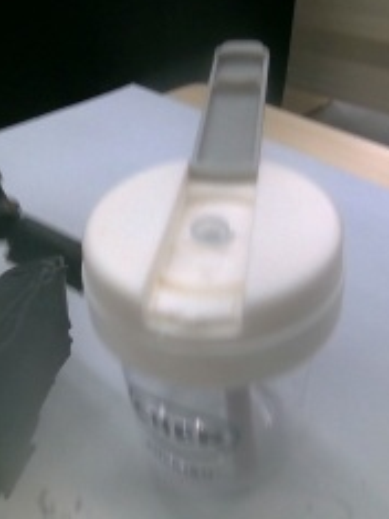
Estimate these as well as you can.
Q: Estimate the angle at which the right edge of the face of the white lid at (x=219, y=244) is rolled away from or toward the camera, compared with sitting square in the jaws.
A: 3° toward the camera
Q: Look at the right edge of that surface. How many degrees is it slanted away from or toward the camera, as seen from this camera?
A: 1° toward the camera
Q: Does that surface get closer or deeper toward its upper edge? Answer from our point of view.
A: Deeper
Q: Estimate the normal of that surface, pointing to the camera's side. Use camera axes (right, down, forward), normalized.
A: (-0.05, -0.74, -0.67)
